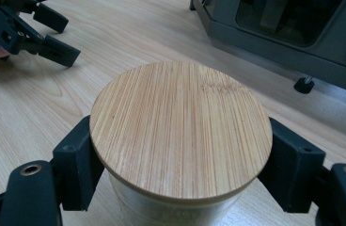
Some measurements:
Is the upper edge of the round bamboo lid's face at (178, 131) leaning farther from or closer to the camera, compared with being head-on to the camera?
farther from the camera
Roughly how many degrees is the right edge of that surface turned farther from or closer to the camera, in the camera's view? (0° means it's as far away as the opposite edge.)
farther from the camera by 7°
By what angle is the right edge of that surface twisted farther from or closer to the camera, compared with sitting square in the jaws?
farther from the camera by 1°
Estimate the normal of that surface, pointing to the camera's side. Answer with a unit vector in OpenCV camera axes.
x=0.08, y=-0.67, z=-0.74
